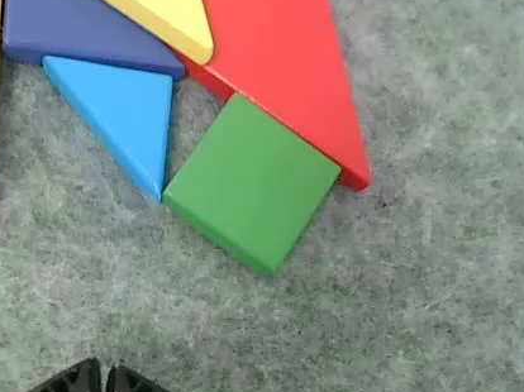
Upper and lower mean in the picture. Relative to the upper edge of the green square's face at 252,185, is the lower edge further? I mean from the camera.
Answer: No.
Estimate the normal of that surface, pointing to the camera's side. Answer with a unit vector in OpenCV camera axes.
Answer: [0.32, -0.30, -0.90]
